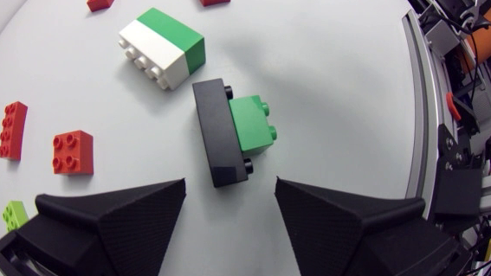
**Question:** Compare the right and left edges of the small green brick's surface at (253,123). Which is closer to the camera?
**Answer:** Left.

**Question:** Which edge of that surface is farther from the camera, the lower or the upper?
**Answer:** Upper.

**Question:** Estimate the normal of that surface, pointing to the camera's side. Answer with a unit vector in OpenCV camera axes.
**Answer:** [0.14, -0.24, -0.96]

